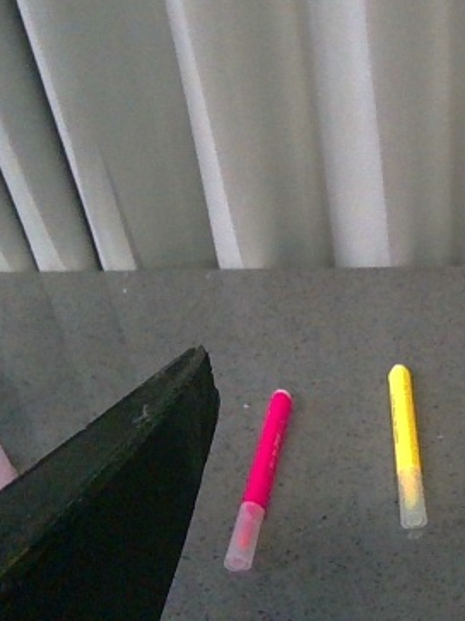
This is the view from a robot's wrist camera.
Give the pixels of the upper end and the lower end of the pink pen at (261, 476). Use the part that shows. (285, 390) and (235, 571)
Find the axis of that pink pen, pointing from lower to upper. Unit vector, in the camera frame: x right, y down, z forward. x=0.25, y=-0.64, z=0.72
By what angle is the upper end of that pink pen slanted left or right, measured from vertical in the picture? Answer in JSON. {"direction": "right", "degrees": 15}
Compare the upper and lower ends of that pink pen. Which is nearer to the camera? lower
